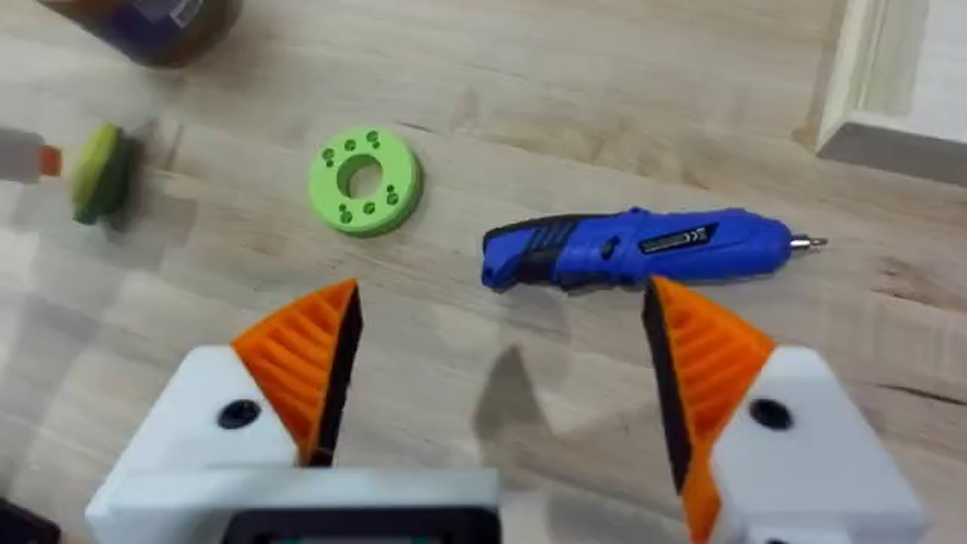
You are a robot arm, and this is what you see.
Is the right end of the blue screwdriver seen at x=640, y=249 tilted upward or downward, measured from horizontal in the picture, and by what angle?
up by 2 degrees
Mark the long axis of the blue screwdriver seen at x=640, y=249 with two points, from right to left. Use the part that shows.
x=827, y=241 and x=481, y=255
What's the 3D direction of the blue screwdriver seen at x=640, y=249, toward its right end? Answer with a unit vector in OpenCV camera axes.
(0.98, -0.03, -0.22)
